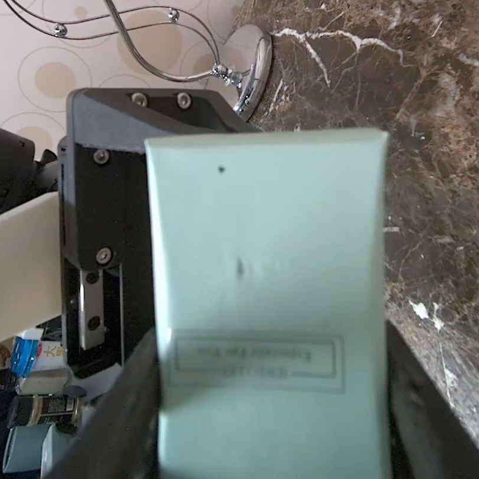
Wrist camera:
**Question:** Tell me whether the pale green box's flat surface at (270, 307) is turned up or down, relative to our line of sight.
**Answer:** down

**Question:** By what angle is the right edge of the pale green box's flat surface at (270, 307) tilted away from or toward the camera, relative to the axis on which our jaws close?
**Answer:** toward by 6°

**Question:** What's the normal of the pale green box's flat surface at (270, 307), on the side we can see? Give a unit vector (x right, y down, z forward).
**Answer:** [-0.19, 0.16, -0.97]

